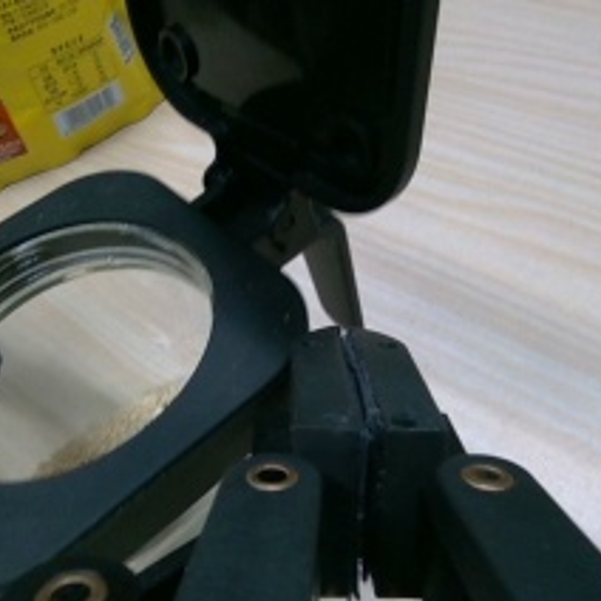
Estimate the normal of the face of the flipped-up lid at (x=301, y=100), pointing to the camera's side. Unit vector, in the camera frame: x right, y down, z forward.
x=-0.67, y=0.54, z=-0.50

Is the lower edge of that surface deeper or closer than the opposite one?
Deeper.

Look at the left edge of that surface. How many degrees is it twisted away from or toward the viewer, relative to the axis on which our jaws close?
Away by 43°.

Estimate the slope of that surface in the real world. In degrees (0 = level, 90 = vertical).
84°.

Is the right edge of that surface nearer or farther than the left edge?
Nearer.

